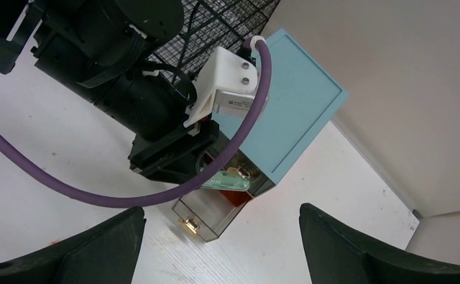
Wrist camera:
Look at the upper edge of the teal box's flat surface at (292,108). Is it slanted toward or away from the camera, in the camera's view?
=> away
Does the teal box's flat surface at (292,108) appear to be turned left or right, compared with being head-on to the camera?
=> right
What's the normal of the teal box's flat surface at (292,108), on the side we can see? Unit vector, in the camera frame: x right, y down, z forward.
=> [0.33, -0.42, -0.85]
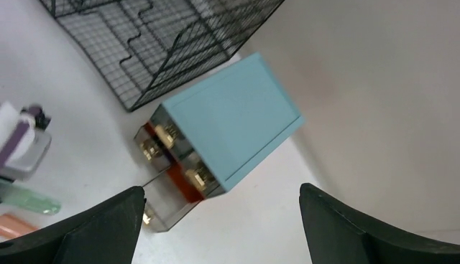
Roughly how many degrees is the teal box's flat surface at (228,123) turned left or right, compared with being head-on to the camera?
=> right by 32 degrees
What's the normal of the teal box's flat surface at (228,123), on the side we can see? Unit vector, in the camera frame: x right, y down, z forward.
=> [0.49, -0.33, -0.80]
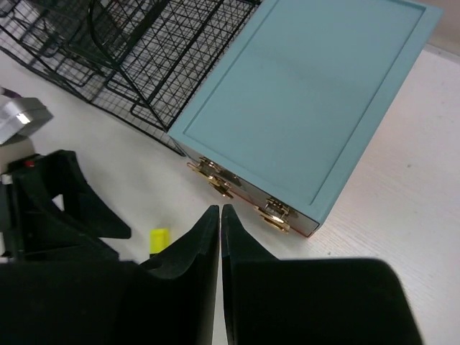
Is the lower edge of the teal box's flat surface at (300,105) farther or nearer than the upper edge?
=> nearer
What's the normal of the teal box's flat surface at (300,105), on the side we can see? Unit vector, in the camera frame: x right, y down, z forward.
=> [-0.19, -0.31, -0.93]
